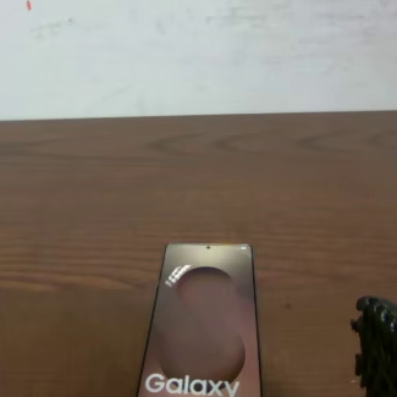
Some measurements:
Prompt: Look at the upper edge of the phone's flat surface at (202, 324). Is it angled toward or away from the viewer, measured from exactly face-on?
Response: Away

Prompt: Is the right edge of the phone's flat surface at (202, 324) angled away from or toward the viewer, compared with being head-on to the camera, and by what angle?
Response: 4 deg toward

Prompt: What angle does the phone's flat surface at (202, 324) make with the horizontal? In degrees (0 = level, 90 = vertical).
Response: 4 deg

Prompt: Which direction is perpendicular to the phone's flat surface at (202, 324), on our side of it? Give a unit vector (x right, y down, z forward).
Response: (-0.07, -0.82, -0.57)

